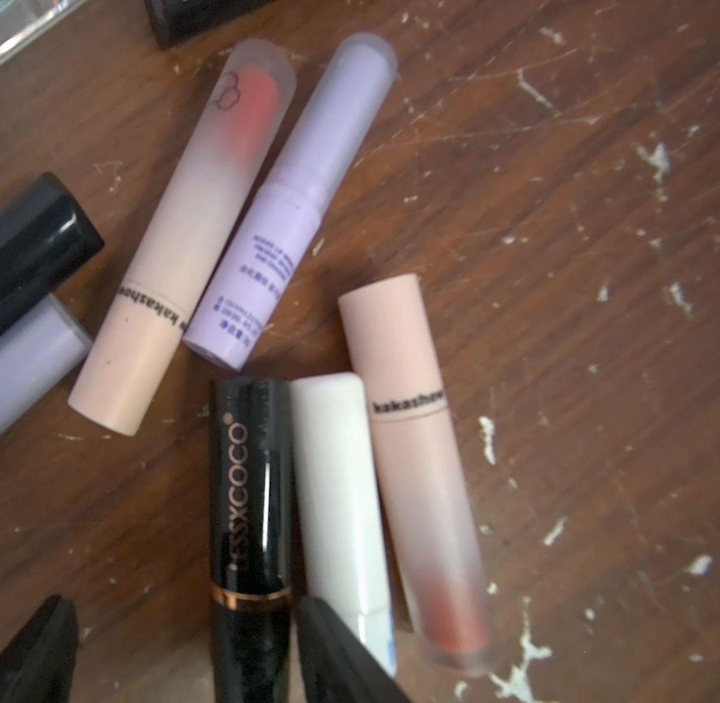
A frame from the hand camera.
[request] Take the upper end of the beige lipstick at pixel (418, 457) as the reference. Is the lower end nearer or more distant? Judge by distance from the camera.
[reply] more distant
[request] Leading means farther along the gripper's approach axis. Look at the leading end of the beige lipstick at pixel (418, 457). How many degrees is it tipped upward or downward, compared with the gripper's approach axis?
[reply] 66 deg upward
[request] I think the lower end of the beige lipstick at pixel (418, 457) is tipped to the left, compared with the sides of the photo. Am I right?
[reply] no
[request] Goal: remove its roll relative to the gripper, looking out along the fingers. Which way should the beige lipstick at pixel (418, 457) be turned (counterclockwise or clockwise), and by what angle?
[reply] turn it 15 deg clockwise
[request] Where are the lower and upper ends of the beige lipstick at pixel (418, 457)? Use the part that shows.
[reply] (461, 673) and (381, 281)
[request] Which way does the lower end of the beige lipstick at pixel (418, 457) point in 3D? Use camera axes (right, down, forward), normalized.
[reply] (0.22, 0.97, 0.08)
